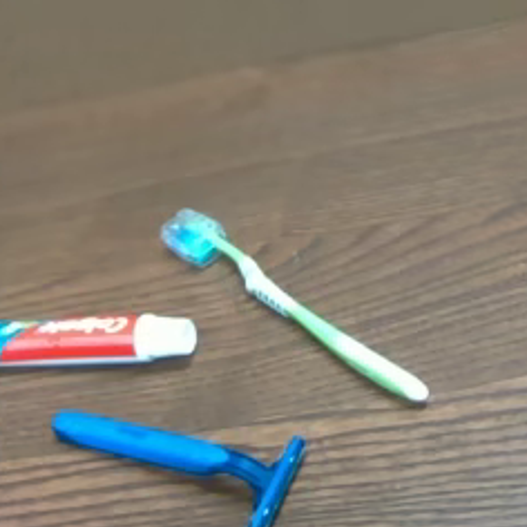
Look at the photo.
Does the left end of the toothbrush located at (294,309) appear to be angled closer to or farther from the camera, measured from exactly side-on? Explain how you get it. Ends: left (171,214); right (422,406)
Axis, right to left (right, down, forward): (-0.56, -0.41, 0.72)
Result: Farther
